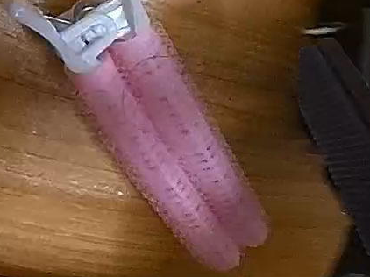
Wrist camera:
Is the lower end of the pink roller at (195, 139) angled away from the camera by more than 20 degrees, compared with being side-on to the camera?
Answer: yes
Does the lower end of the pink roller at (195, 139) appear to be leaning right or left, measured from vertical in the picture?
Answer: right
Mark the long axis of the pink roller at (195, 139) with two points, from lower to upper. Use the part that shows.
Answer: (256, 246) and (135, 31)
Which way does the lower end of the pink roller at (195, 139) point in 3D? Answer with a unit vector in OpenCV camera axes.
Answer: (0.42, 0.75, 0.51)
